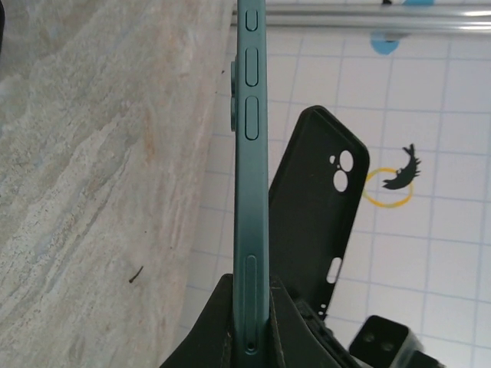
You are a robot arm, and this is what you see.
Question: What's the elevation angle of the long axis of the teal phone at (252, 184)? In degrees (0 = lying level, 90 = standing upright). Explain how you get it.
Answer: Ends: upper (252, 0); lower (251, 367)
Axis, lower to upper (right, down, forward): x=0.01, y=-0.98, z=0.20
Up: x=0.97, y=0.13, z=-0.21
Result: 9 degrees.

